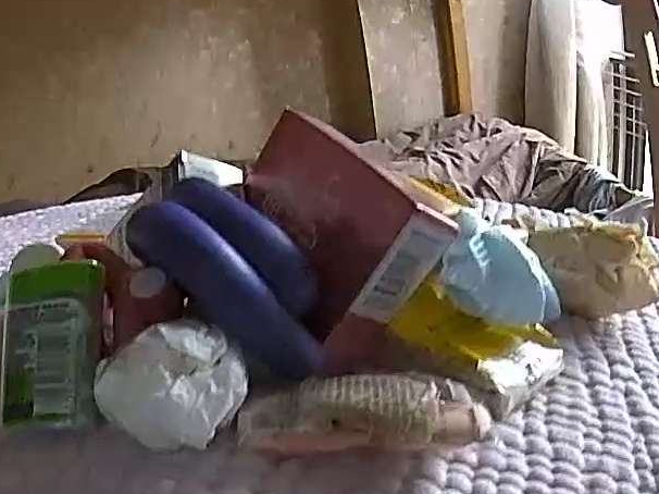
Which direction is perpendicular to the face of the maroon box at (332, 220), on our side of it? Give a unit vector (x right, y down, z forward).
x=-0.72, y=-0.23, z=-0.65
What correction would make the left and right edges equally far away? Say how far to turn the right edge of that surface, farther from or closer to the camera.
Turn it farther from the camera by 48 degrees
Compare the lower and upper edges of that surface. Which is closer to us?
The lower edge
